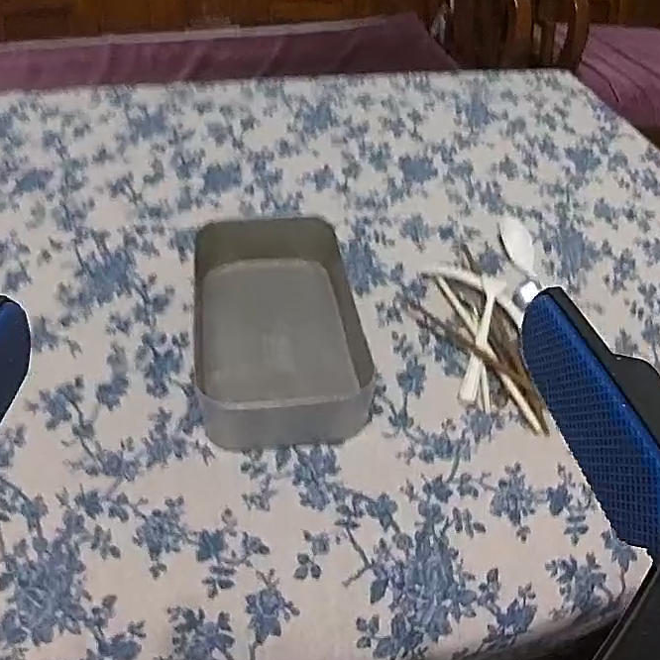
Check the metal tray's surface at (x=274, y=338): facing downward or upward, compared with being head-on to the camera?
Up.
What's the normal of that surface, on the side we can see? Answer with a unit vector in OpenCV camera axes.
[0.05, -0.68, -0.73]
